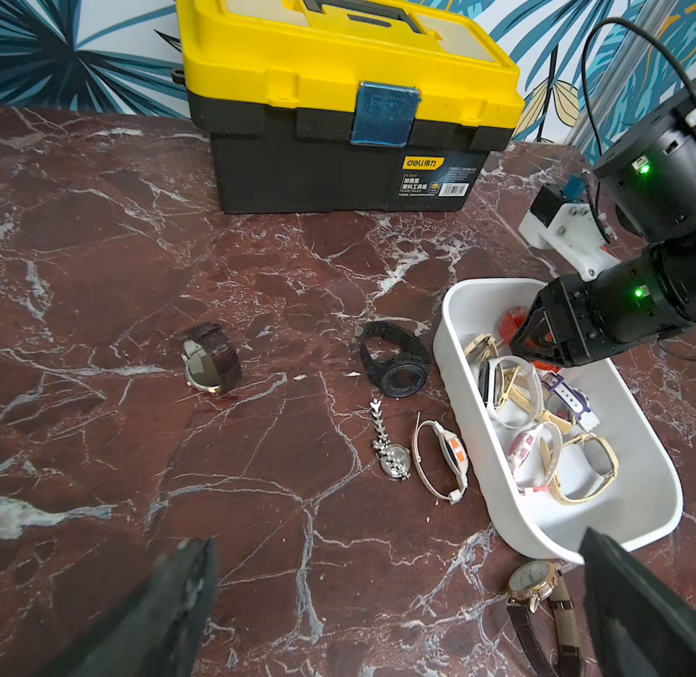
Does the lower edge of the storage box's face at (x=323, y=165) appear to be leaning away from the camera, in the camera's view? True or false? True
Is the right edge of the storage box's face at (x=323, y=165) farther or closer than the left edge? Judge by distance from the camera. Farther
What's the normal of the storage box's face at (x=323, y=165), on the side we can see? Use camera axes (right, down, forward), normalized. x=0.25, y=0.89, z=-0.39
